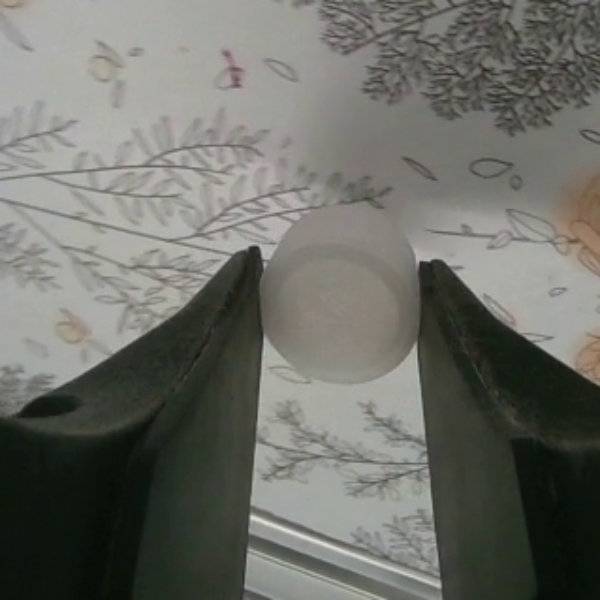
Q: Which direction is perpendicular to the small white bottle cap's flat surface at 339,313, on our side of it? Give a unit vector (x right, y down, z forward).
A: [-0.11, 0.49, -0.86]
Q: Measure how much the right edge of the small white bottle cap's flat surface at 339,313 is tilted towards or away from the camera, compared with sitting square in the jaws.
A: 3° towards
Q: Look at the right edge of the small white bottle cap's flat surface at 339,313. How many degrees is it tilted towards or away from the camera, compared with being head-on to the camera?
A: 4° towards
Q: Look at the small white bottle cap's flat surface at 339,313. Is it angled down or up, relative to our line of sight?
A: down
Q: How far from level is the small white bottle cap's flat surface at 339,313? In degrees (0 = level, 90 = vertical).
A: 12°
